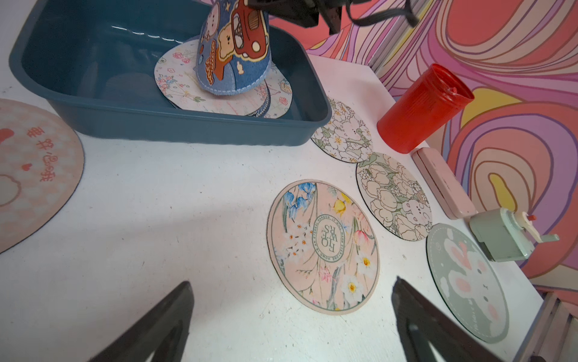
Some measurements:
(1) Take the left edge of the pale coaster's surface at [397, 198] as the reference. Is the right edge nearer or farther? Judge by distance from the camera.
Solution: farther
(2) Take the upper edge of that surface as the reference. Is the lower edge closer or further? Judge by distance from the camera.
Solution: closer
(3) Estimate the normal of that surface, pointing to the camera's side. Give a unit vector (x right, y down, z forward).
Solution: [0.37, -0.51, -0.78]
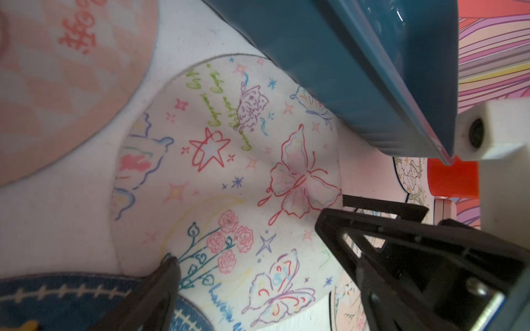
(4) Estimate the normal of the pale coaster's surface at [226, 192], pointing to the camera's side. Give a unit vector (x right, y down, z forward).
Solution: [0.61, -0.01, -0.80]
